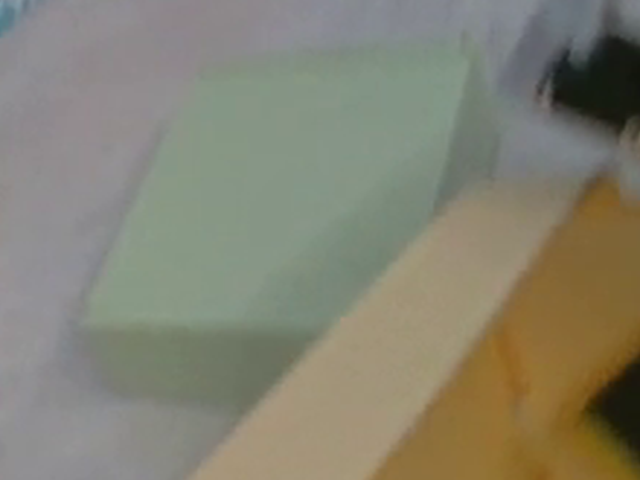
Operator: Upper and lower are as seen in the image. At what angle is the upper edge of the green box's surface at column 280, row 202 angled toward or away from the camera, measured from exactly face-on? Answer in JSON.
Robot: {"direction": "away", "degrees": 50}
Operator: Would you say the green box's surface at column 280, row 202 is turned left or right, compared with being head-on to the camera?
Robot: left
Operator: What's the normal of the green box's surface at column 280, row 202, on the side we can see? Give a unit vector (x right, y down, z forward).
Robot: (-0.20, -0.72, -0.66)
